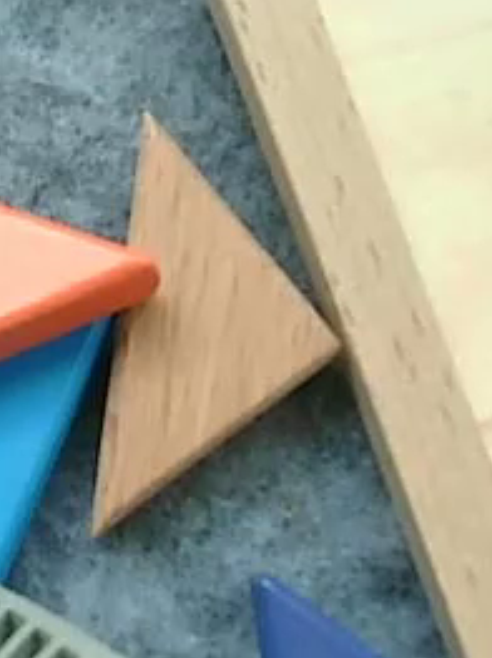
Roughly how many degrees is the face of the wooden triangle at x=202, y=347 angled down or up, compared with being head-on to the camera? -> up by 8°
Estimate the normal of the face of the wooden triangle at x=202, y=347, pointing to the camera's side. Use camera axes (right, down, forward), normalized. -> (0.03, -0.15, -0.99)
